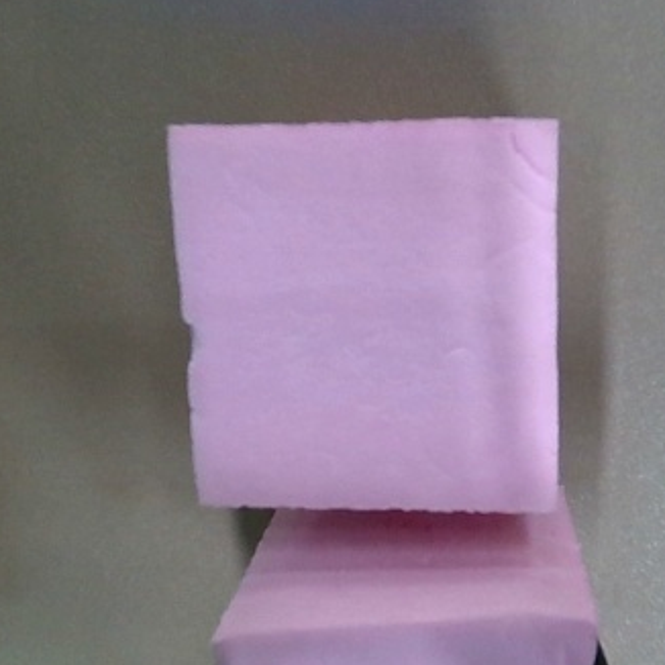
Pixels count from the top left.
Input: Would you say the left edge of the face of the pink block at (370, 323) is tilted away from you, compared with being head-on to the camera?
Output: Yes.
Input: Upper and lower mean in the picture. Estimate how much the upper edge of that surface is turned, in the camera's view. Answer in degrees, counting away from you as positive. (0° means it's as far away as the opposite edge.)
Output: -7
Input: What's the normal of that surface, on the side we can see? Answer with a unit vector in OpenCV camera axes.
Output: [-0.21, 0.12, -0.97]
